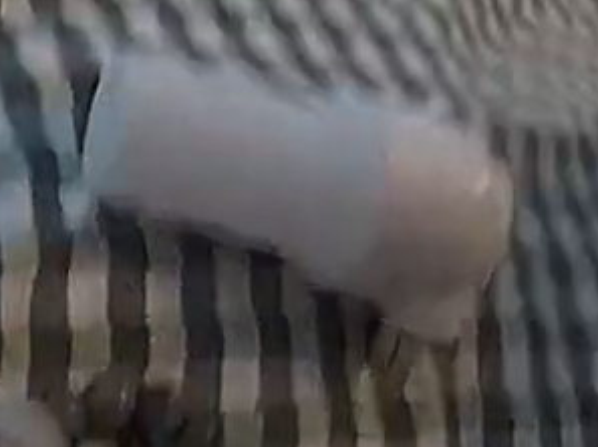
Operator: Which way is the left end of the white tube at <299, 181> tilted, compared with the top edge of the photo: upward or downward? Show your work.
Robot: Ends: left <91, 110>; right <502, 259>
Result: Upward.
